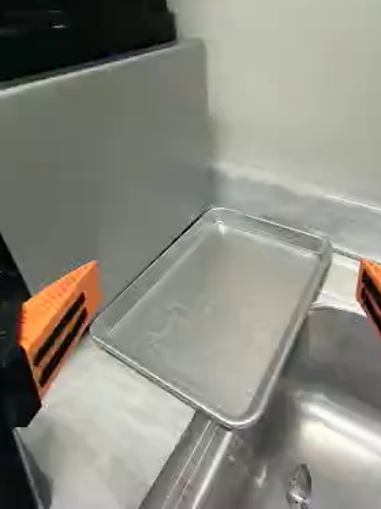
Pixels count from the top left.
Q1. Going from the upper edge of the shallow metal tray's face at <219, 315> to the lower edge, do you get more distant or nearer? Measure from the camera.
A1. Nearer.

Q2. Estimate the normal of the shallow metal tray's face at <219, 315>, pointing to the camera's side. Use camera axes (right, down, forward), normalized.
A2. [-0.08, -0.74, -0.67]

